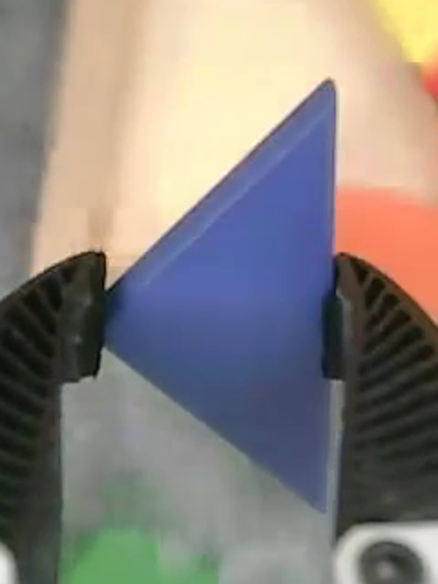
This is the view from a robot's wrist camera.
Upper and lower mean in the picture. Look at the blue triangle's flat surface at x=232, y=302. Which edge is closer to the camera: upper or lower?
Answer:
the upper edge
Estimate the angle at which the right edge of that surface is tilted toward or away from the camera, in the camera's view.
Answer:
away from the camera by 14°
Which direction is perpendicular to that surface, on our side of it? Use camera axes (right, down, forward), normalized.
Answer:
x=0.19, y=0.45, z=-0.87
